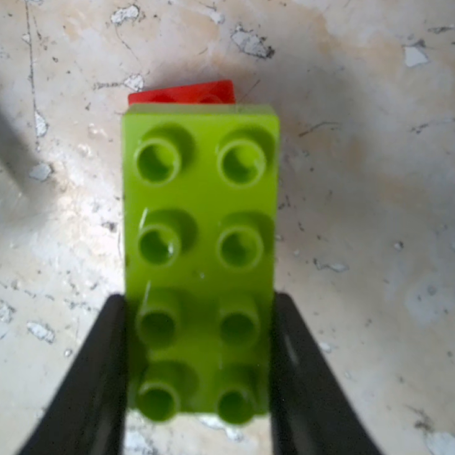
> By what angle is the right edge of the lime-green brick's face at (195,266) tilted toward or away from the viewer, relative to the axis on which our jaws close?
1° toward
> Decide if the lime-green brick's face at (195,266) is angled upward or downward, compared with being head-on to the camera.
Down
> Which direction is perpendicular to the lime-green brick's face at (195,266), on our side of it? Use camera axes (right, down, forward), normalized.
[0.06, 0.36, -0.93]
